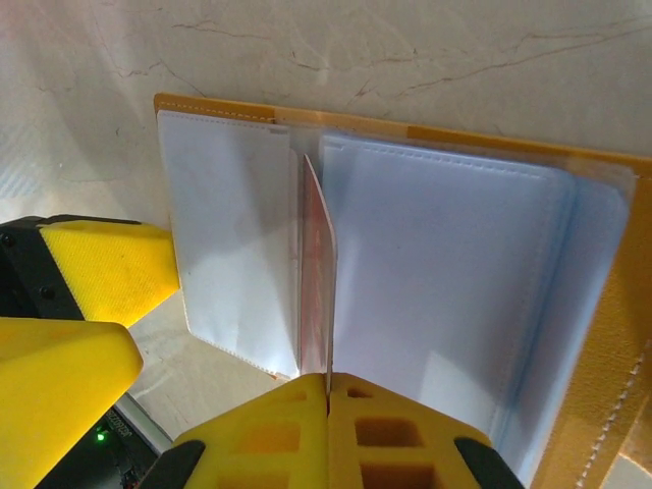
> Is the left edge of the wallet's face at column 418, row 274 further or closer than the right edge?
further
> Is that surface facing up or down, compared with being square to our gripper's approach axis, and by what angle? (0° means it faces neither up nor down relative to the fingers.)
up by 3°
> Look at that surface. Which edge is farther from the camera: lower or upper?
lower
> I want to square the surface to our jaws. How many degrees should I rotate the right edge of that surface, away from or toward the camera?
turn it away from the camera by 35°
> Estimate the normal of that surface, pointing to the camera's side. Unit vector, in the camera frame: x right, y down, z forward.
[-0.57, 0.32, -0.75]
